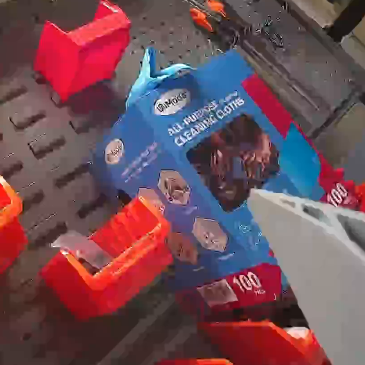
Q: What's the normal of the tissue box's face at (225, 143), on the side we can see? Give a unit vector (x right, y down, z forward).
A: [0.48, -0.32, -0.82]
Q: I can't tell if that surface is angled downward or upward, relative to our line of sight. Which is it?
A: Upward
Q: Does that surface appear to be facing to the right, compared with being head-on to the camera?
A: Yes
